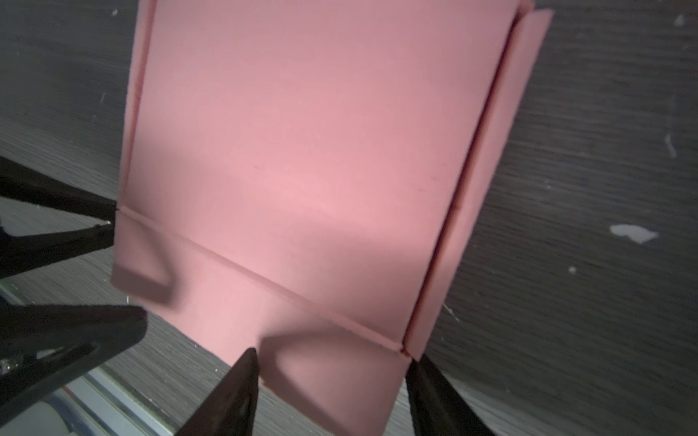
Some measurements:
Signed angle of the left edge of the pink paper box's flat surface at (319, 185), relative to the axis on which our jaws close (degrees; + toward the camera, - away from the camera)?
-21

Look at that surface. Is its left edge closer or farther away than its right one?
Farther away

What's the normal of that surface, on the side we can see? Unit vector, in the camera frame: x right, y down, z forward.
(-0.29, 0.05, -0.96)

